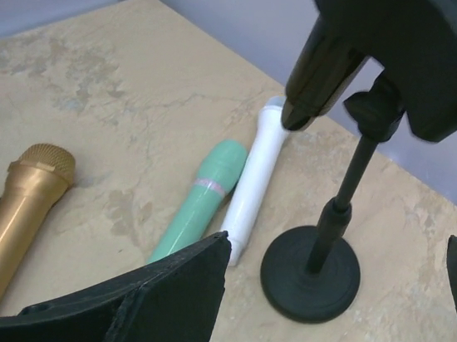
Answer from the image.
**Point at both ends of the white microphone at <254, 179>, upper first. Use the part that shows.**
<283, 96> and <226, 264>

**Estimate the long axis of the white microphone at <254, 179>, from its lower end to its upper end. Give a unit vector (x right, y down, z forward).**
(0.31, -0.81, 0.49)

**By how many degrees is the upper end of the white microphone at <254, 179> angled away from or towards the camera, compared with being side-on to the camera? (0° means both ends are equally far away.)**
32° away.

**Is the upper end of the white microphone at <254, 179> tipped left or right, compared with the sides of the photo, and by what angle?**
19° right.

